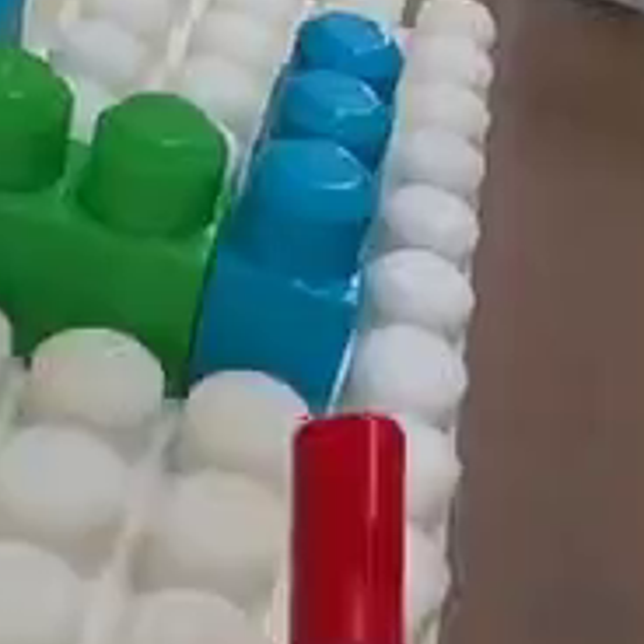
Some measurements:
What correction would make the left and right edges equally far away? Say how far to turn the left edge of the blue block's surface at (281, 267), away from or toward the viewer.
turn it toward the viewer by 2°
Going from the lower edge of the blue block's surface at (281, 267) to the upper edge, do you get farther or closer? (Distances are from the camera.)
closer
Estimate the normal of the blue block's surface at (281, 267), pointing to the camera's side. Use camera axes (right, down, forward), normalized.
(-0.01, 0.38, -0.92)
